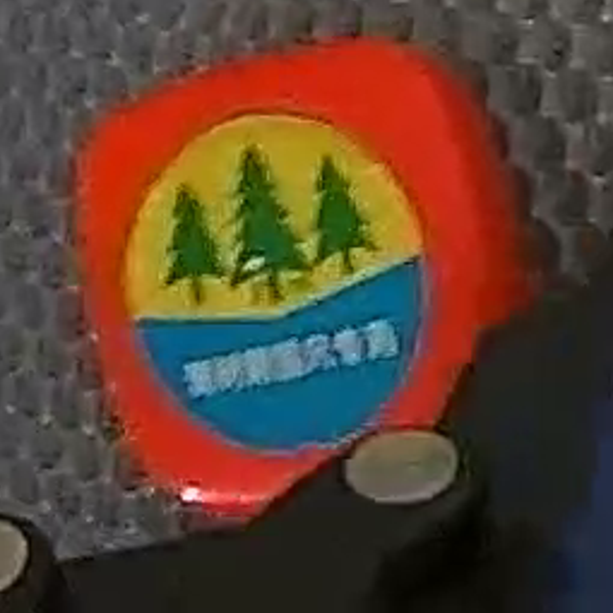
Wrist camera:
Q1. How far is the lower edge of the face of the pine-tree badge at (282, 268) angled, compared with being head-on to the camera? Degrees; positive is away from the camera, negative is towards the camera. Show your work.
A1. Normal (right, down, forward): (-0.42, -0.08, -0.90)
Result: -7

